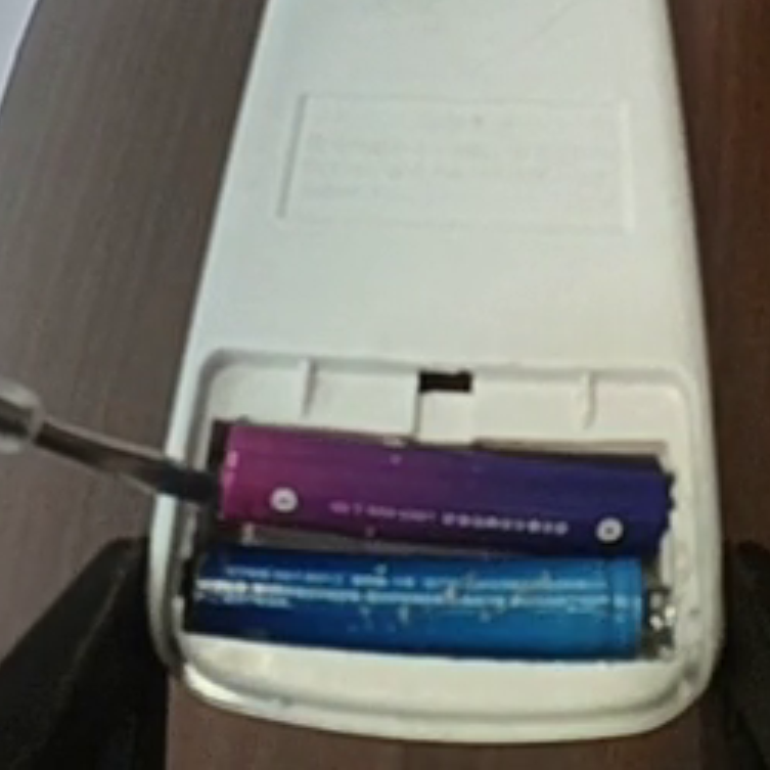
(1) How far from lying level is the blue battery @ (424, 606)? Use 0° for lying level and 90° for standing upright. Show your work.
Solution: Ends: left (191, 585); right (658, 610)
Axis, right to left (right, down, forward): [-1.00, -0.06, 0.06]
Up: [-0.78, -0.21, -0.59]
Result: 48 deg.
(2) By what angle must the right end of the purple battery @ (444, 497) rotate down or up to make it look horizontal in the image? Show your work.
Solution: Ends: right (668, 509); left (220, 472)
Result: Turn it 5 deg up.
